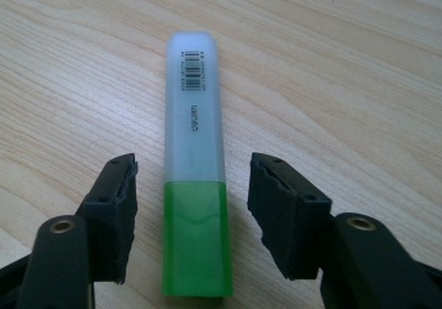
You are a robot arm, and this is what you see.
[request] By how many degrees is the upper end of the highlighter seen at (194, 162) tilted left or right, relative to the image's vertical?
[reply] 1 degree left.
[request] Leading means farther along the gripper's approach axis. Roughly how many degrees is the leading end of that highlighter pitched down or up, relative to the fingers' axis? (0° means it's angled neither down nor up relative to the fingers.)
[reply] 48 degrees up.
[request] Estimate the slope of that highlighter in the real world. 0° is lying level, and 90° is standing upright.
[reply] 1 degree.
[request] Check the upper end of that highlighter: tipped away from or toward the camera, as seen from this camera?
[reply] Away from the camera.
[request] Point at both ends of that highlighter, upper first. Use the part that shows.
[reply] (192, 31) and (196, 296)
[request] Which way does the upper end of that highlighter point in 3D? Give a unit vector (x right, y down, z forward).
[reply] x=-0.05, y=-0.91, z=0.40
